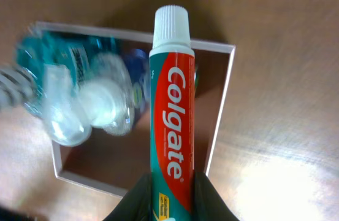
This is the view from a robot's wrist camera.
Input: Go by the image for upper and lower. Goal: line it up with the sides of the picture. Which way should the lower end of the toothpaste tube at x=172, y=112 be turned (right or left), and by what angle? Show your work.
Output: Ends: lower x=173, y=220; upper x=170, y=5
Result: turn it left by 1 deg
